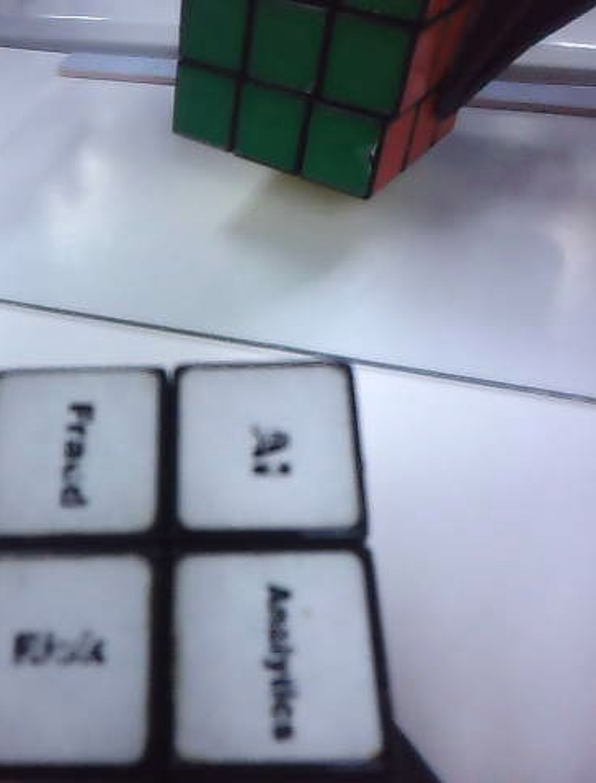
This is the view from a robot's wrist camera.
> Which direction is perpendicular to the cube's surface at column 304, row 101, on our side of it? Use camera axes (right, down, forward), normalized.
[-0.34, 0.60, -0.72]
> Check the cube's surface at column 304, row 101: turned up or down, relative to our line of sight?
Down.
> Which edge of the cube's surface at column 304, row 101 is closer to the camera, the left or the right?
Right.
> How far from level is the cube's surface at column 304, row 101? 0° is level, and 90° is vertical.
71 degrees.
